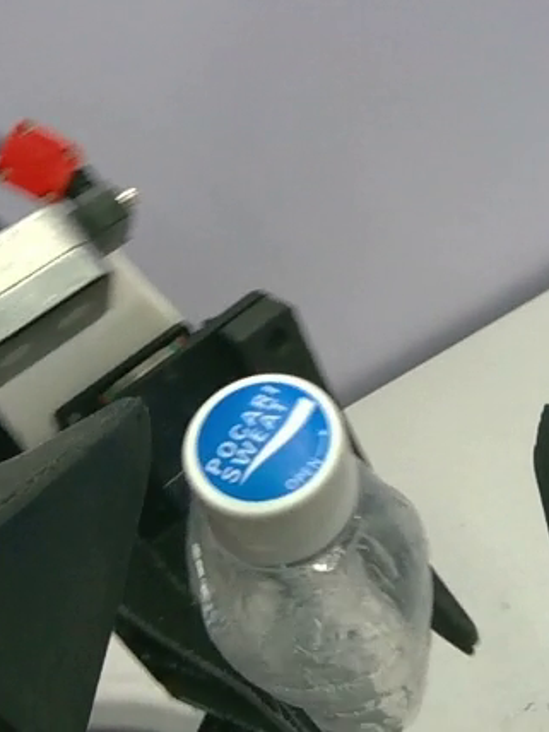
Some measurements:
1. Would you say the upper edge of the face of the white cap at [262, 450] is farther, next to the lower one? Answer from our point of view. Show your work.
Normal (right, down, forward): (-0.15, -0.53, -0.83)
Result: Yes.
